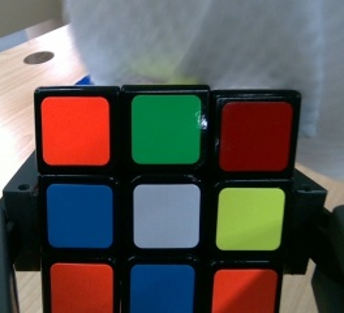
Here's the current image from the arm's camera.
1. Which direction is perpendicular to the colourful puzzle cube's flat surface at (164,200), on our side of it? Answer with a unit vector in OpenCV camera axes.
[0.13, 0.13, -0.98]
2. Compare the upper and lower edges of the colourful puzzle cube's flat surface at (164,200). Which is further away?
The lower edge.
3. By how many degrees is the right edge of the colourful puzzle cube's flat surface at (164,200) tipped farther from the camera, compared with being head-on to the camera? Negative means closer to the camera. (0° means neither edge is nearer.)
6
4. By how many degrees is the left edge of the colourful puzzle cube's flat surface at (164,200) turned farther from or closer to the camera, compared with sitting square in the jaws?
Farther from the camera by 3 degrees.
